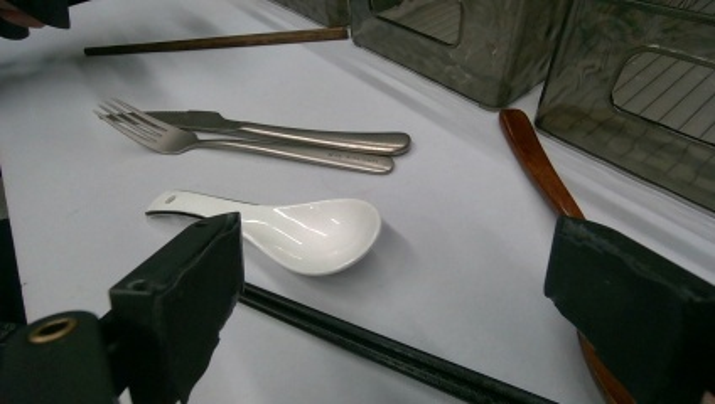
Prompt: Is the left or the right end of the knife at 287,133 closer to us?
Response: the right end

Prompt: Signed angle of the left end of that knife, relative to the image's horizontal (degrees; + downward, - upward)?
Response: -7

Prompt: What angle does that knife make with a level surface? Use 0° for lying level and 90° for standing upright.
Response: 1°

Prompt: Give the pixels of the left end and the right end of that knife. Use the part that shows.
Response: 149,116 and 409,149

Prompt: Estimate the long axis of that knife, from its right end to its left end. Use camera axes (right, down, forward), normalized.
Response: [-0.94, -0.17, 0.30]

